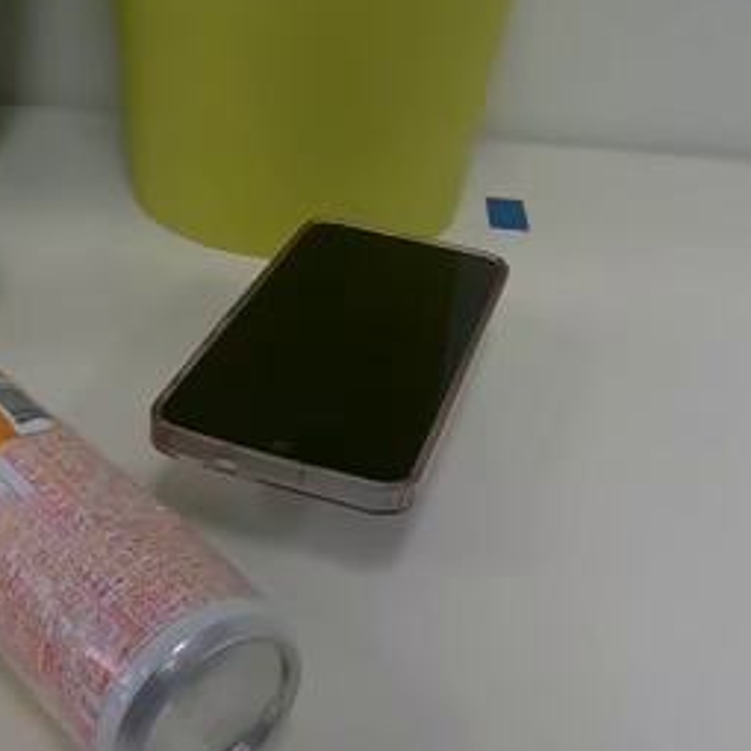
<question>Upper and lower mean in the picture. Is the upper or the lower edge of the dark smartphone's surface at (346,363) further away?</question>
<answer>the upper edge</answer>
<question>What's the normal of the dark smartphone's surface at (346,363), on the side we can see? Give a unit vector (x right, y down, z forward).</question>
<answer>[0.13, -0.85, -0.51]</answer>
